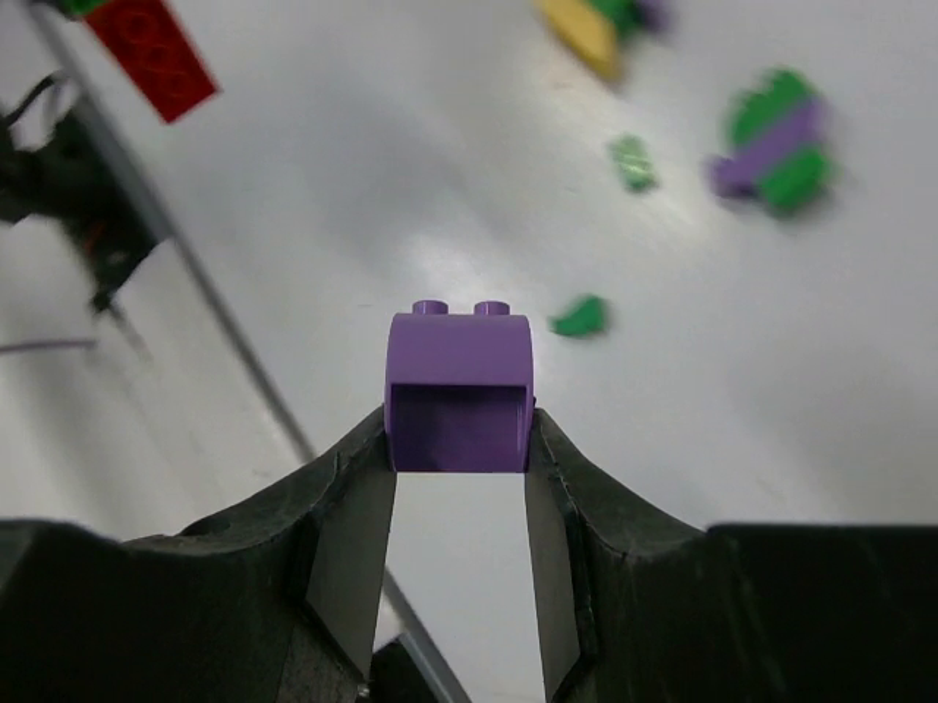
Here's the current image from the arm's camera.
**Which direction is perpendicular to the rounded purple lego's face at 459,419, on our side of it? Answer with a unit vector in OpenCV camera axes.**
(0.04, 0.16, -0.99)

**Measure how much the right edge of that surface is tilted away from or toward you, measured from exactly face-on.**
Away from me by 1 deg.

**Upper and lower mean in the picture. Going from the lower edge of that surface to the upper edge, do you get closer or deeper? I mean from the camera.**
Closer.

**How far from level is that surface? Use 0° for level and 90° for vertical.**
29 deg.

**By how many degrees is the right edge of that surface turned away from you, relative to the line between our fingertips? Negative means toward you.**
4

